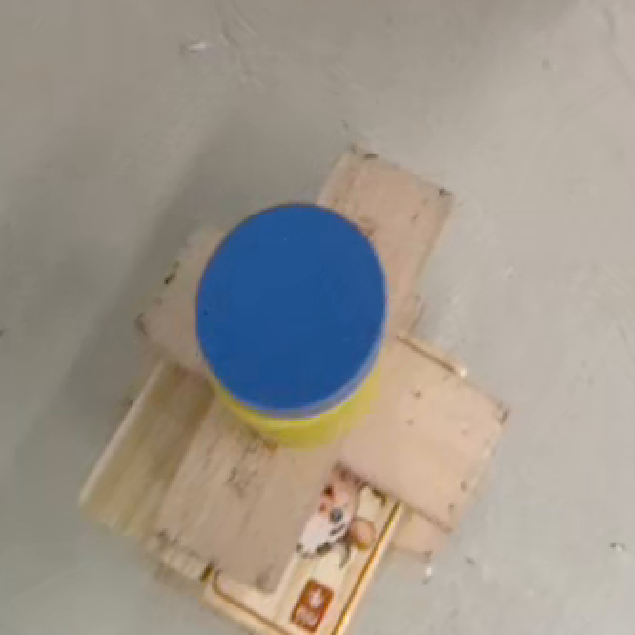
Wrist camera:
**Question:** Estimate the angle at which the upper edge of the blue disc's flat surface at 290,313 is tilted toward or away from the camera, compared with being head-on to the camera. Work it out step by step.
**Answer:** Normal (right, down, forward): (-0.07, -0.13, -0.99)
Result: Away by 8 deg.

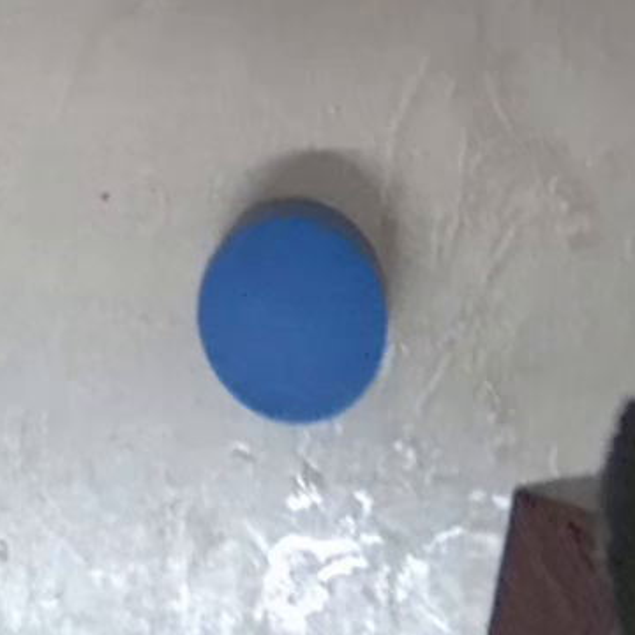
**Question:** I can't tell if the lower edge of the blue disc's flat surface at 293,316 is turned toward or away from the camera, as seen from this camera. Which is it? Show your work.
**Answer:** Normal (right, down, forward): (-0.07, 0.22, -0.97)
Result: Away.

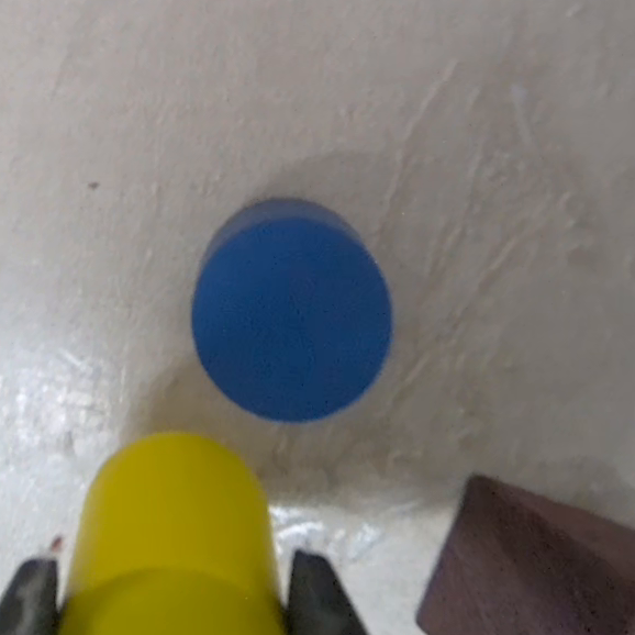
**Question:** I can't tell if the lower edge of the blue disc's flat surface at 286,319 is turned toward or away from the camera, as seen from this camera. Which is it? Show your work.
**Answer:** Normal (right, down, forward): (0.07, 0.30, -0.95)
Result: Away.

